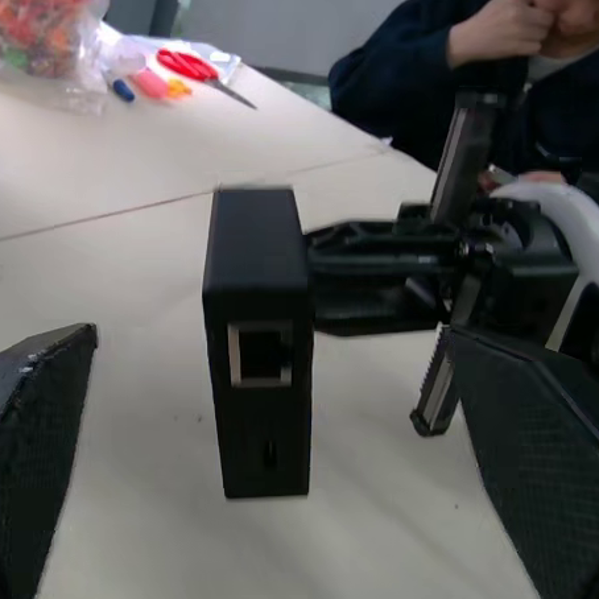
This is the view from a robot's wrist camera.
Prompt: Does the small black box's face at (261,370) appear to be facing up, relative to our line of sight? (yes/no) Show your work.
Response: Normal (right, down, forward): [0.11, 0.47, -0.87]
Result: No.

